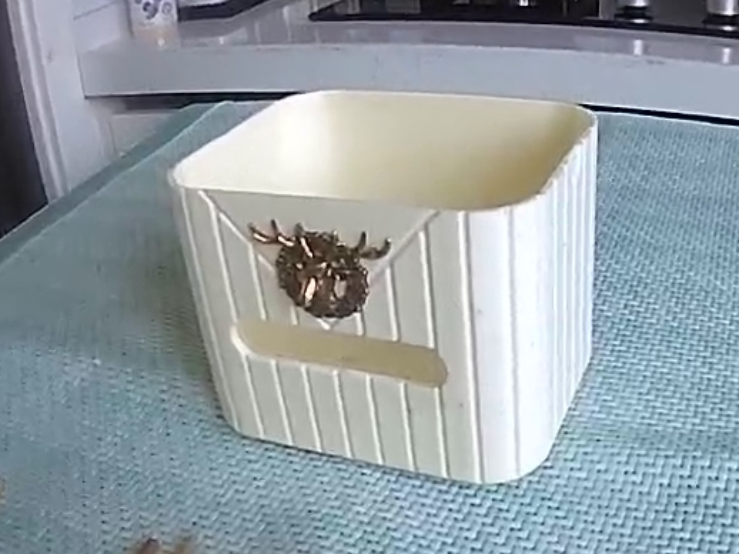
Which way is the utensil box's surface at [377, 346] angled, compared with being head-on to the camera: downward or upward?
downward
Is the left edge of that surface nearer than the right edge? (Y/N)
N
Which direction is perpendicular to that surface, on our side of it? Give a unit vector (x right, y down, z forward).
(-0.42, 0.48, -0.77)
